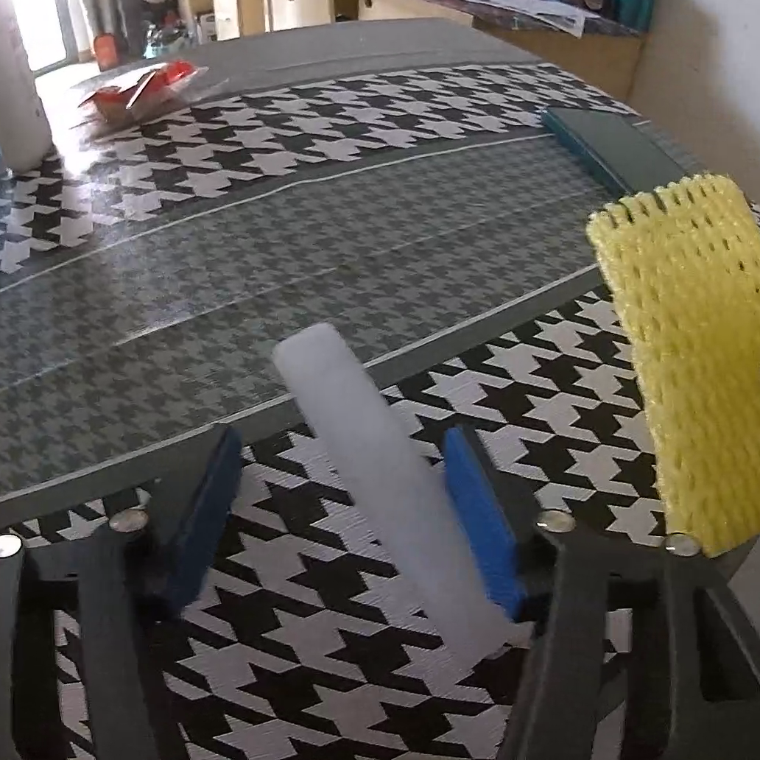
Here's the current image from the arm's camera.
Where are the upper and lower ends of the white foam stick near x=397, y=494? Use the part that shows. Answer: x=304, y=329 and x=493, y=654
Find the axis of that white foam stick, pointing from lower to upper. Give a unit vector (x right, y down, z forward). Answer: x=-0.49, y=-0.80, z=0.35
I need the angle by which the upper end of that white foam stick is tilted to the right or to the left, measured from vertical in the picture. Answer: 30 deg left
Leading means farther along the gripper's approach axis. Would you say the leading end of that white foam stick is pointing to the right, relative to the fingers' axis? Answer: nope
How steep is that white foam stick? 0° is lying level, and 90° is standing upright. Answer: 5 deg
